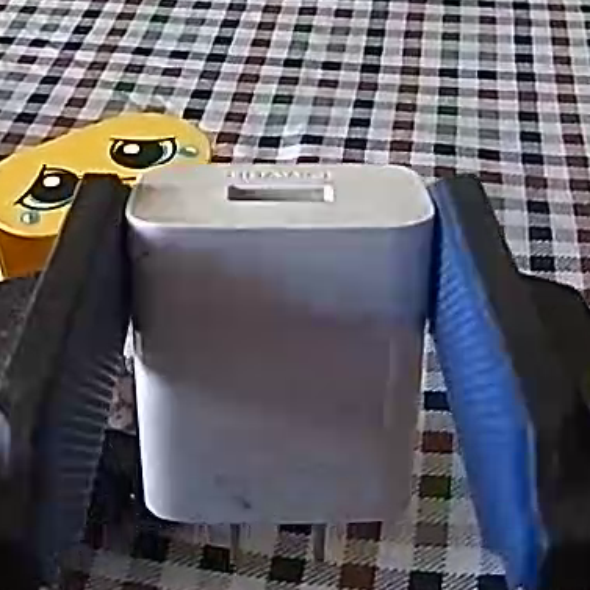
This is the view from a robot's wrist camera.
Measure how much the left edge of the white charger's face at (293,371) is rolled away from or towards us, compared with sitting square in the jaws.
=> 0 degrees.
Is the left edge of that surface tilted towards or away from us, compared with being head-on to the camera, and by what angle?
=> 1 degree towards us.
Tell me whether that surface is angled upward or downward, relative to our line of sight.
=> Downward.
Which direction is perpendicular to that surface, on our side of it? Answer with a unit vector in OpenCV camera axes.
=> [0.02, 0.48, -0.88]
